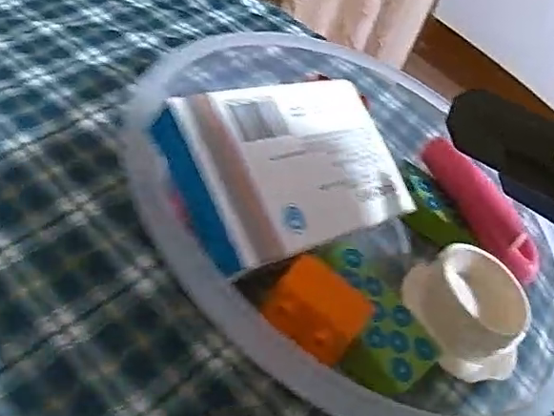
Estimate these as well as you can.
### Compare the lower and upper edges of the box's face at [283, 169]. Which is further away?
upper

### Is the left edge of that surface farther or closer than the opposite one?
closer

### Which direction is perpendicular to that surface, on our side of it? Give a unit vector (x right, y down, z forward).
(0.57, -0.40, -0.71)

